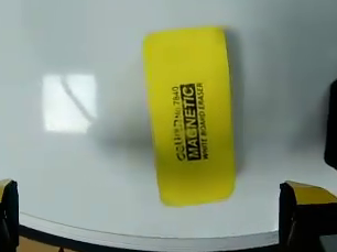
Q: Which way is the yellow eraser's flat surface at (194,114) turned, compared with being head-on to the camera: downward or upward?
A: Downward
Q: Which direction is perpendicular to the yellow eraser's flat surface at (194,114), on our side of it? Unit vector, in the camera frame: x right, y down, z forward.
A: (-0.06, 0.22, -0.97)
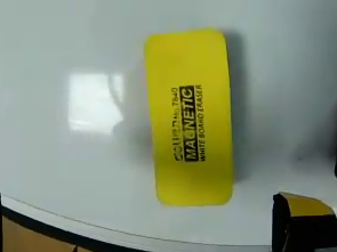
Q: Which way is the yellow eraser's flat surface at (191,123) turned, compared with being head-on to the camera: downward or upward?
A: Downward
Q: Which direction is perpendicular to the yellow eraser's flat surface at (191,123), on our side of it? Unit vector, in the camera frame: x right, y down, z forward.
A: (-0.19, 0.20, -0.96)
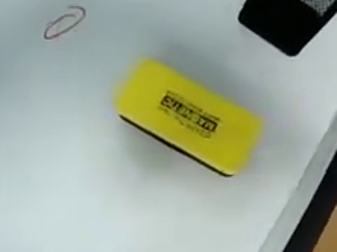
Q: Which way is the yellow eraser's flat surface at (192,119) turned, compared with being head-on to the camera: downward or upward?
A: Upward
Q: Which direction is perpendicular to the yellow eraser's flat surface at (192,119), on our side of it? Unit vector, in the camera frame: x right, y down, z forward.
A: (0.03, -0.26, -0.96)
